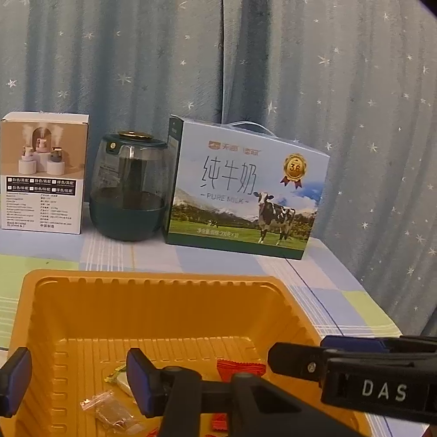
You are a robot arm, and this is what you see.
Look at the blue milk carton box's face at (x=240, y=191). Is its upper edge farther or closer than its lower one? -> Closer
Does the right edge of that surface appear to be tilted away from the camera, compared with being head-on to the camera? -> Yes
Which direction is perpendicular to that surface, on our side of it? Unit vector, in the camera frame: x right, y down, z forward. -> (0.28, 0.34, -0.90)
